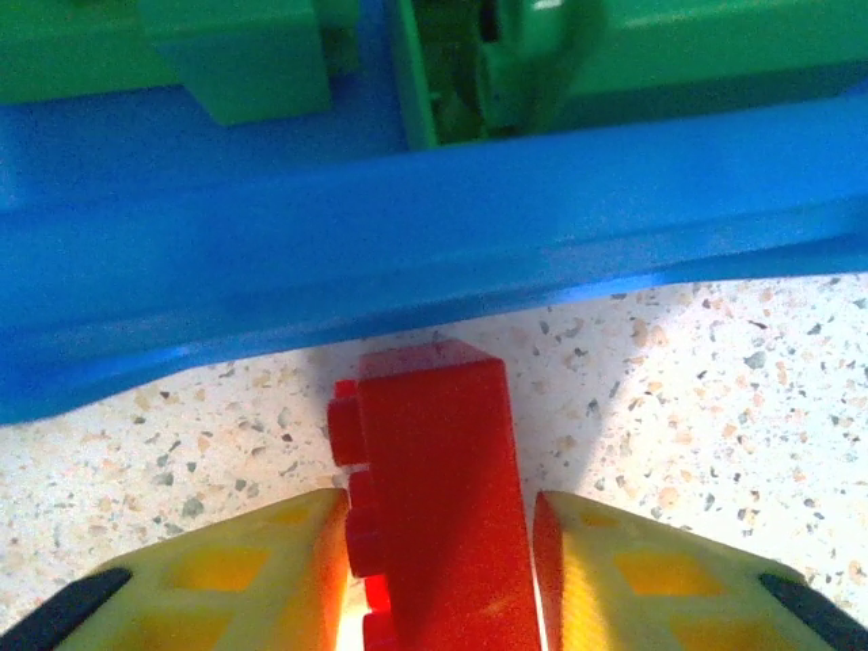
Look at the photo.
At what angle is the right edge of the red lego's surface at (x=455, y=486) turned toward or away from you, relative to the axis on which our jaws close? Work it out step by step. Normal (right, down, forward): x=0.04, y=0.10, z=-0.99
Line between the fingertips: x=1.00, y=0.00, z=-0.02
Result: 4° away from me
